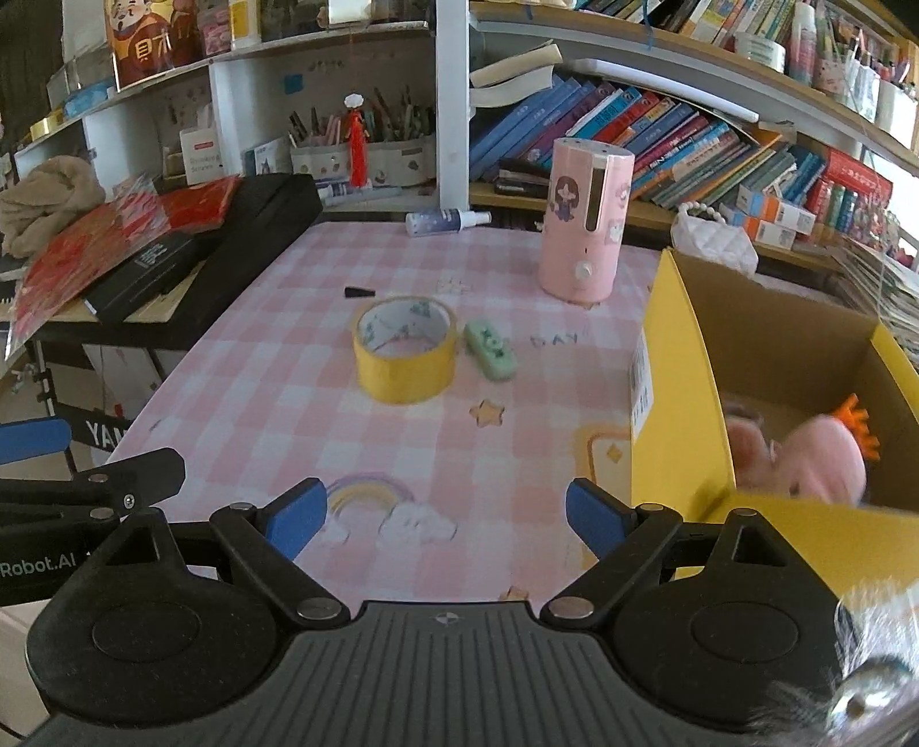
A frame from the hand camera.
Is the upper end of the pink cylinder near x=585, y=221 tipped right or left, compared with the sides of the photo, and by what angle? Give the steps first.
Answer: Ends: upper x=593, y=140; lower x=574, y=302
Result: 7 deg right.
